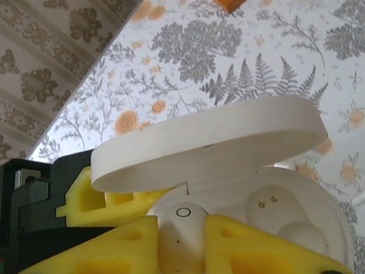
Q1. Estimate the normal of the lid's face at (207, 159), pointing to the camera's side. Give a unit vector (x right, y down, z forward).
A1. [0.16, 0.95, -0.29]

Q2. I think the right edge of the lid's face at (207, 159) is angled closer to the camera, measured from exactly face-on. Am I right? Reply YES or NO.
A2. NO

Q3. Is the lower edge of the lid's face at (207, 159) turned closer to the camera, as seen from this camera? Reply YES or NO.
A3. NO

